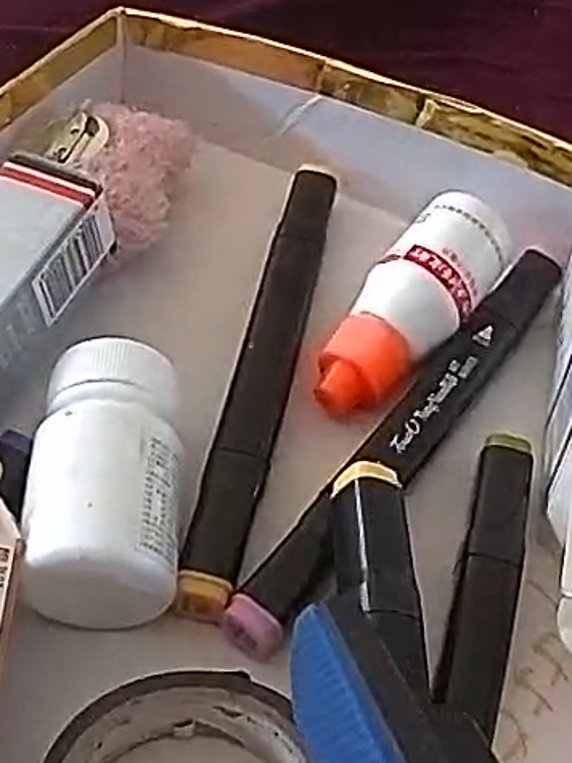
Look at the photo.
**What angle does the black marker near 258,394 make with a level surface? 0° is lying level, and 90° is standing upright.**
0 degrees

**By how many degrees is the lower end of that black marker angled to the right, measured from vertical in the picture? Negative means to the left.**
-16

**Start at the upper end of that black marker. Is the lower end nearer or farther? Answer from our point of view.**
nearer

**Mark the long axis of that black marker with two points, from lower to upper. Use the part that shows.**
192,617 and 316,168

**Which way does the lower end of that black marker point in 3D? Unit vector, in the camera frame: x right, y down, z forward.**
[-0.19, 0.75, -0.64]

